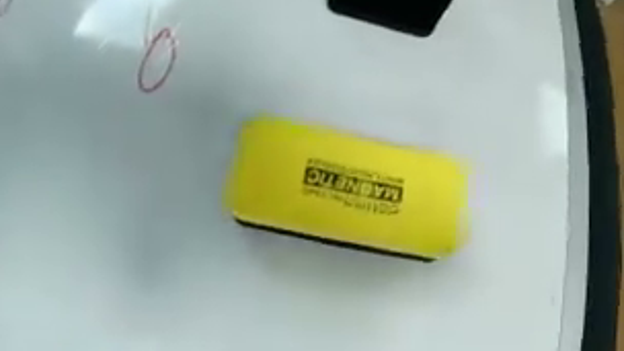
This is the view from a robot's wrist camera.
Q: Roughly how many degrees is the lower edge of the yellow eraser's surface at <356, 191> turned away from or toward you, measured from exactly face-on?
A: toward by 16°
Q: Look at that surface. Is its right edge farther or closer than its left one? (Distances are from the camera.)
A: farther
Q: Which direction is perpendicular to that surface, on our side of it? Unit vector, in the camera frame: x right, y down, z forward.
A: [0.07, -0.30, -0.95]
